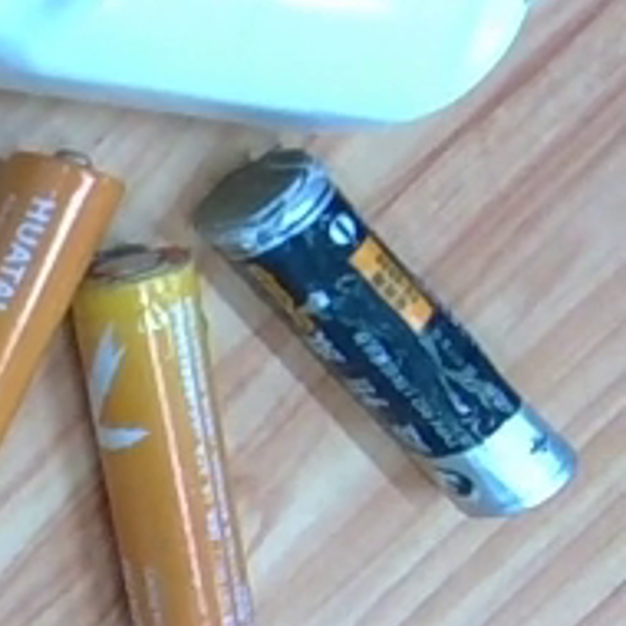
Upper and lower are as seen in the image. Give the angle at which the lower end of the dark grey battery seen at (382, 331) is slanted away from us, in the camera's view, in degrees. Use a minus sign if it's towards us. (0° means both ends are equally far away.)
32
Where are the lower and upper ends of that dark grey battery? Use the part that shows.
(537, 506) and (238, 169)
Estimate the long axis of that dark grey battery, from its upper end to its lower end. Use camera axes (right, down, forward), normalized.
[0.52, 0.69, 0.50]
